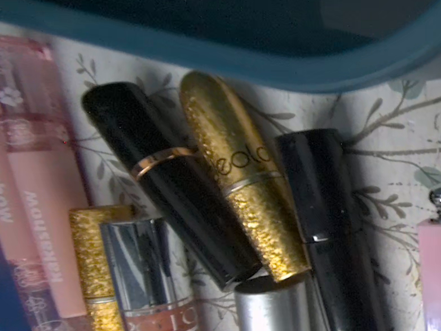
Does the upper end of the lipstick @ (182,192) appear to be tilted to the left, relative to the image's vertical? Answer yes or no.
Yes.

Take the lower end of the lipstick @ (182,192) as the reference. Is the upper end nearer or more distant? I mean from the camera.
More distant.

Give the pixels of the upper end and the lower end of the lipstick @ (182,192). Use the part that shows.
(103,84) and (246,279)

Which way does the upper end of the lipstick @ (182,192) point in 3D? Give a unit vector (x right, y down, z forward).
x=-0.47, y=-0.78, z=0.41

